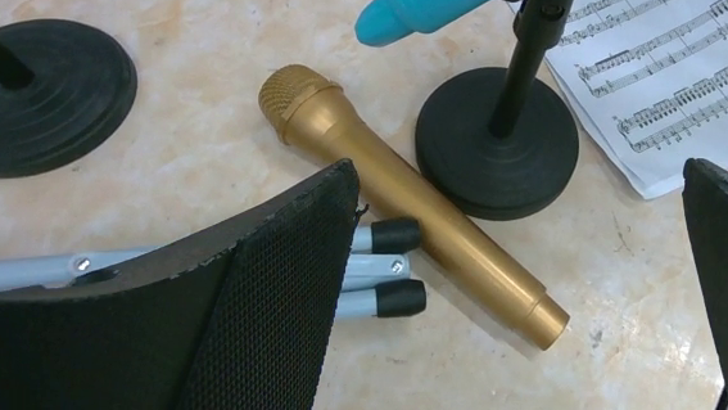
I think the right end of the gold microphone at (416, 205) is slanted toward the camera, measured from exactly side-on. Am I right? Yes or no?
Yes.
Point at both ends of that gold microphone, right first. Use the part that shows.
(558, 336) and (273, 73)
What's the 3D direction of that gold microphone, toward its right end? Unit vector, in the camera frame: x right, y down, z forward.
x=0.70, y=0.67, z=-0.23
